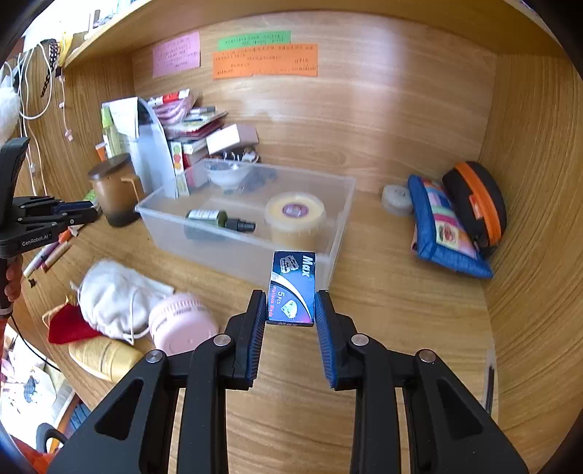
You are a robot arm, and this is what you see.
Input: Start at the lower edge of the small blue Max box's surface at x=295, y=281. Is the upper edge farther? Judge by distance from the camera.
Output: yep
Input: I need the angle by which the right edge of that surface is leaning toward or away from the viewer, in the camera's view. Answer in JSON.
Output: {"direction": "toward", "degrees": 2}
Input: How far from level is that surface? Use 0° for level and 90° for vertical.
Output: 13°
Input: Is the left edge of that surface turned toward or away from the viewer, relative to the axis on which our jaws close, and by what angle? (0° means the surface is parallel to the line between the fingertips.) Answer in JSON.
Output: {"direction": "away", "degrees": 3}
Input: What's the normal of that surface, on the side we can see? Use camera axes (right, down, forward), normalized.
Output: [-0.04, -0.60, -0.80]
